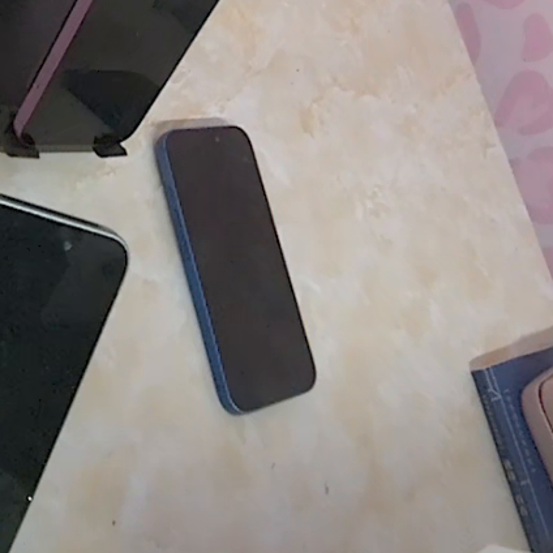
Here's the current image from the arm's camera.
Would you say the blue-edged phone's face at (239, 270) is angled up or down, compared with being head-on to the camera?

up

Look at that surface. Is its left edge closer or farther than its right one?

closer

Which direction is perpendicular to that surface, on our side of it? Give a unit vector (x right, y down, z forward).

x=0.70, y=-0.25, z=-0.67

